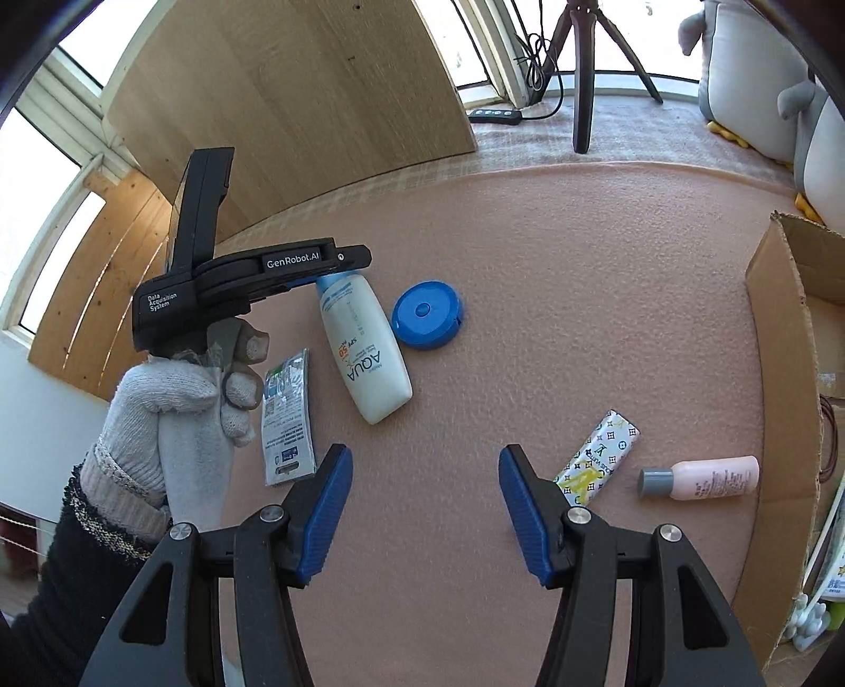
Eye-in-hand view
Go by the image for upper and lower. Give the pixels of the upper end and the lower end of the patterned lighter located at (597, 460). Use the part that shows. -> (626, 419) and (564, 499)
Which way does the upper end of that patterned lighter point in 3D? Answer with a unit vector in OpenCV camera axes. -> x=0.65, y=-0.75, z=0.06
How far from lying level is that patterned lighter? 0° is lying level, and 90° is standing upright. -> 0°
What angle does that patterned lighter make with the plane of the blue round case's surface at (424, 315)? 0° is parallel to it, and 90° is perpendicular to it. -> 0°
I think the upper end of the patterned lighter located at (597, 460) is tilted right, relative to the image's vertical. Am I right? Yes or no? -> Yes
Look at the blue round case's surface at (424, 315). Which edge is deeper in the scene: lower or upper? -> Upper
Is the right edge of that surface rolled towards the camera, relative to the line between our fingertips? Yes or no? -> Yes
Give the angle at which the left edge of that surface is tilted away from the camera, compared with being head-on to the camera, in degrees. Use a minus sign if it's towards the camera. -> 27
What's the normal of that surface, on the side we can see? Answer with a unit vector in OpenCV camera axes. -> x=-0.40, y=-0.41, z=-0.82
